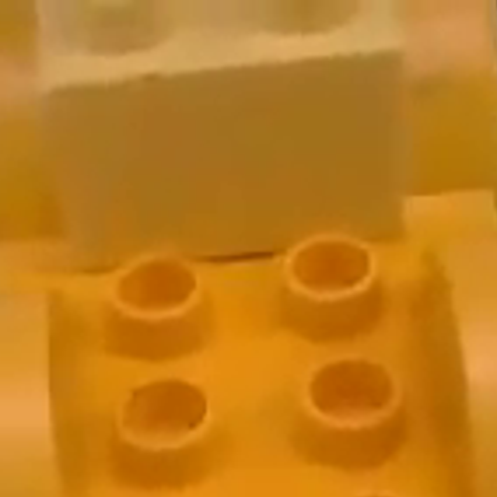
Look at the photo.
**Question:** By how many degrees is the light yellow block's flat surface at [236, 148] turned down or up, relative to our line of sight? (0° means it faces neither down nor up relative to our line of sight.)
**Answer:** Down by 29°.

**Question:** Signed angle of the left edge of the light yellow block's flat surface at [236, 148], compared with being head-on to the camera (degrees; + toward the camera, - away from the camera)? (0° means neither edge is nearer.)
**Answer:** 3

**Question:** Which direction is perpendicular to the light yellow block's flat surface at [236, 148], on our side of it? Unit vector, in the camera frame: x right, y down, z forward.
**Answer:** x=0.06, y=0.54, z=-0.84

